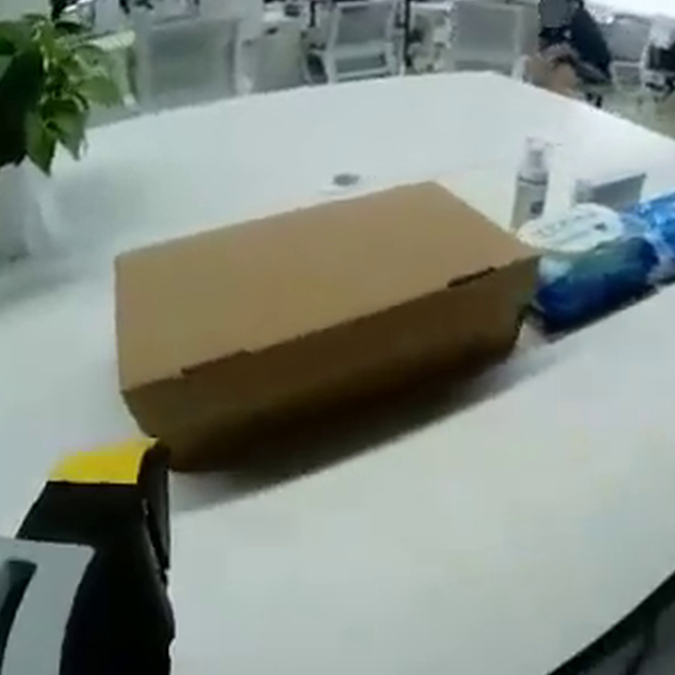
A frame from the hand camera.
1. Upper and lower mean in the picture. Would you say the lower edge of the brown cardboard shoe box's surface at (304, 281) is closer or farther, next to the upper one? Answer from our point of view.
Closer.
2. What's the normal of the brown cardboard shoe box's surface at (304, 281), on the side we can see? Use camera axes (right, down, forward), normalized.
x=-0.08, y=-0.73, z=-0.68
